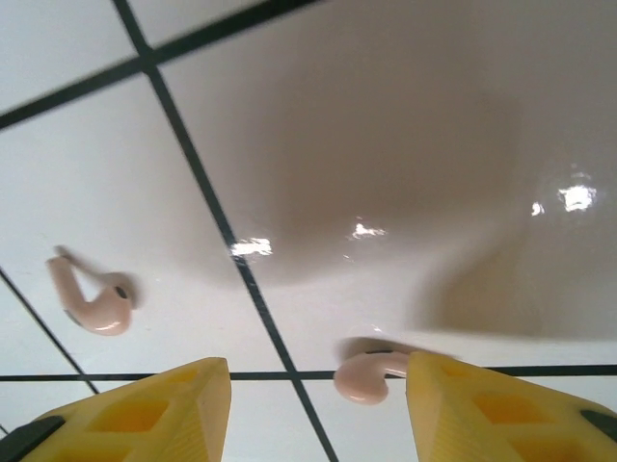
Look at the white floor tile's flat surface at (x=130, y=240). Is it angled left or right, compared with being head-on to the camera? left
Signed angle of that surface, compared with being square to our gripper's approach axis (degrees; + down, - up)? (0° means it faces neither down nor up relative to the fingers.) 4
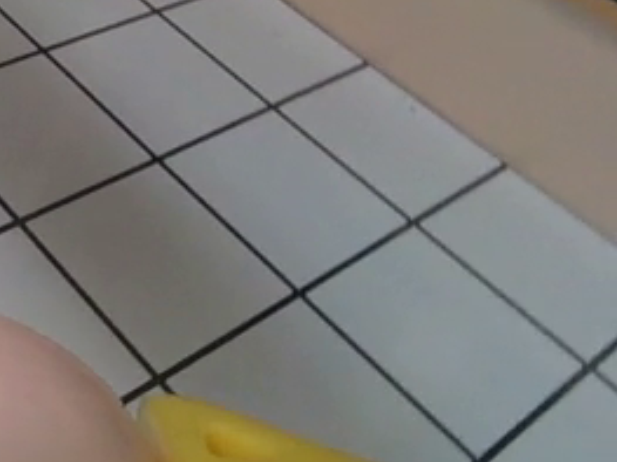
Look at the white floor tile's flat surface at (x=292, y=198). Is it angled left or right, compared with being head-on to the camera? right
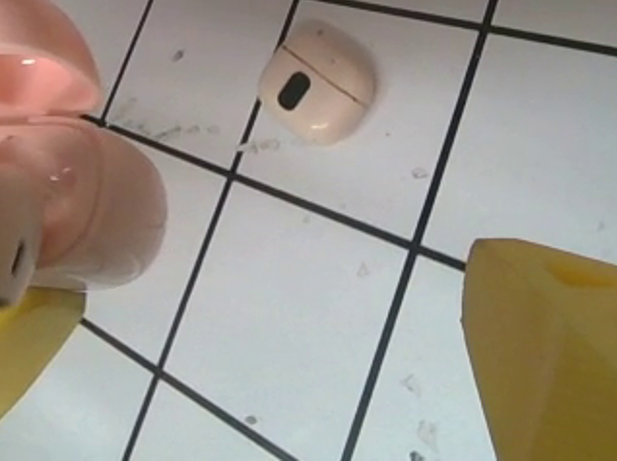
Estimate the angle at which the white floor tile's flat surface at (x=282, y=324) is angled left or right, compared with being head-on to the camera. 29° left
